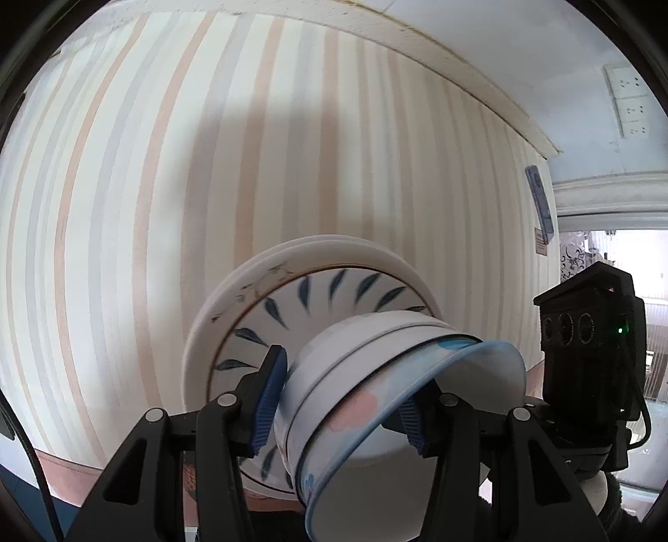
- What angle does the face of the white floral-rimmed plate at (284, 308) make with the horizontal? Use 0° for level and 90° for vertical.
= 5°
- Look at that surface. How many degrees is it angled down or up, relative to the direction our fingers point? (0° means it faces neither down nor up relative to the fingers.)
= 8° up
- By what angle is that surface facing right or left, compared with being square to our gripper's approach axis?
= 26° right
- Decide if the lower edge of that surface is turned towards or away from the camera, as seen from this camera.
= away
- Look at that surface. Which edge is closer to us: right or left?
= left
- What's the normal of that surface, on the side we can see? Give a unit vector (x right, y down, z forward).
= [0.43, 0.07, -0.90]
